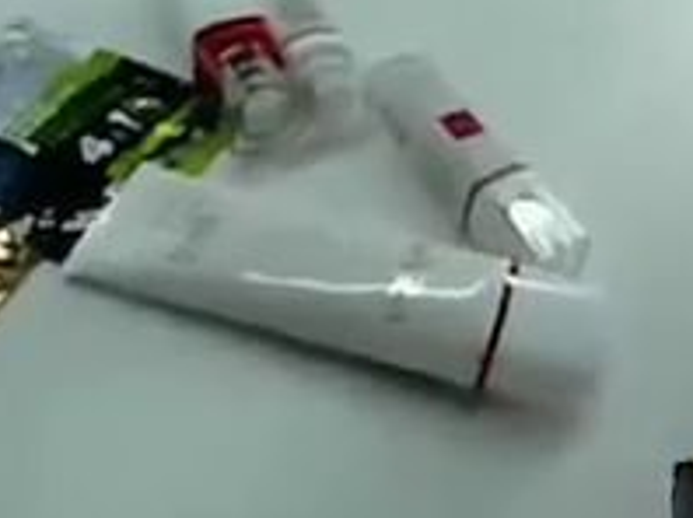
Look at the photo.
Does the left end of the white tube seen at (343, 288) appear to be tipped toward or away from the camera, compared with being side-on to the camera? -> away
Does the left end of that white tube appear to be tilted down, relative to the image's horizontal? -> no
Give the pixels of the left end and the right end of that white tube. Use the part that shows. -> (80, 212) and (606, 352)
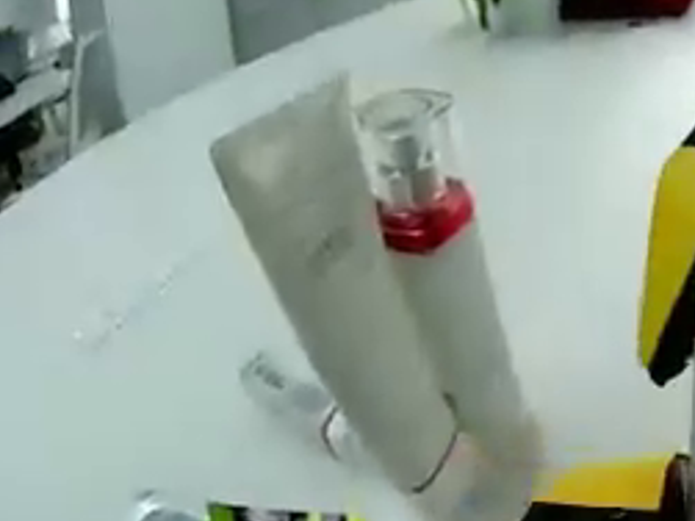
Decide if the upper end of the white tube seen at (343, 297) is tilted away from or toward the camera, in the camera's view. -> toward
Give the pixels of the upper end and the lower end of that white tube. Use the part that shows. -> (275, 100) and (443, 480)
